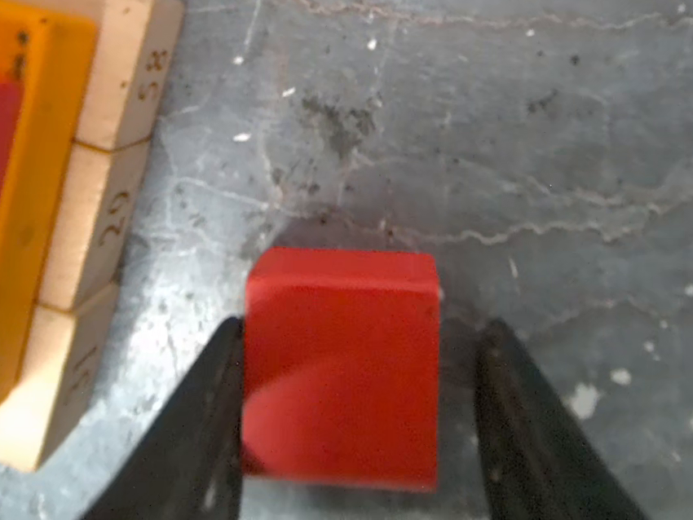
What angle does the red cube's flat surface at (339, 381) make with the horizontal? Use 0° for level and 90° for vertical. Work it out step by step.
Normal (right, down, forward): [-0.05, 0.32, -0.95]
Up: [-0.09, 0.33, -0.94]
Result: 2°
